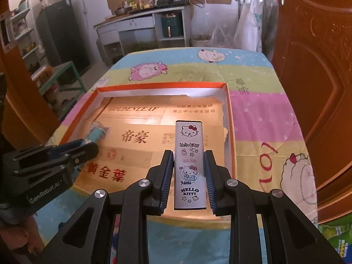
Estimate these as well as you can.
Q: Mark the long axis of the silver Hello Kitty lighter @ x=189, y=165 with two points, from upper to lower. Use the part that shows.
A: x=187, y=120 and x=190, y=210
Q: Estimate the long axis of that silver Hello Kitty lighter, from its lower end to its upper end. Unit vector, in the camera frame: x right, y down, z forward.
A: x=0.02, y=-0.89, z=0.46
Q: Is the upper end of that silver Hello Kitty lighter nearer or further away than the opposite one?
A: further away
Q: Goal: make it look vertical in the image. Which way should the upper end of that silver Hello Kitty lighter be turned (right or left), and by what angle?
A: turn it 2° right
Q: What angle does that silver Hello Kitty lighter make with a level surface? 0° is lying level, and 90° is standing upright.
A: 11°
